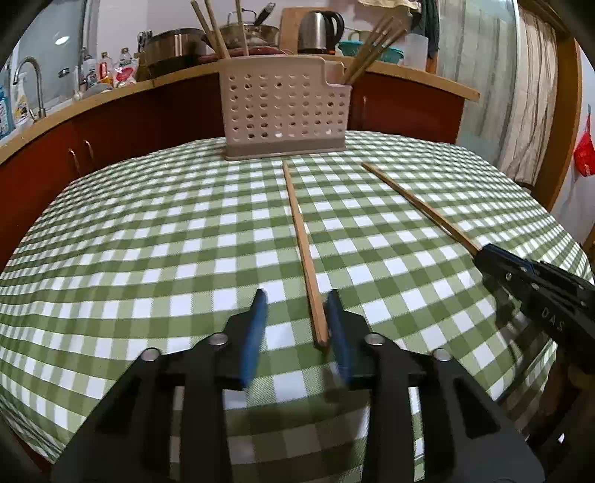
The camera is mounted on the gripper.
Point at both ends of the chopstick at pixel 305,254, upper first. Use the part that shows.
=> 284,161 and 325,346
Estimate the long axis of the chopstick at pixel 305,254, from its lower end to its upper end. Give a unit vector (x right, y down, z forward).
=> x=-0.13, y=-0.65, z=0.75
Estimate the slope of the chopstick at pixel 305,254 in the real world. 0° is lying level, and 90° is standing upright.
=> 0°
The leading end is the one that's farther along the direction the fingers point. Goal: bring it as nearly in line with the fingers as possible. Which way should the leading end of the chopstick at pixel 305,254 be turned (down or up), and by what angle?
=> turn it down by 25°
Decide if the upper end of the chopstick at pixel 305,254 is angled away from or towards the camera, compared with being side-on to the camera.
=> away from the camera
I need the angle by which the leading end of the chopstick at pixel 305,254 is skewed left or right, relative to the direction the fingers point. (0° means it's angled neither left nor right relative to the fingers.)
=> left by 8°
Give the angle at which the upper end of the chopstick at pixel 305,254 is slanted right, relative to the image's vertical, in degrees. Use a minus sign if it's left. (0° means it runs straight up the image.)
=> -12
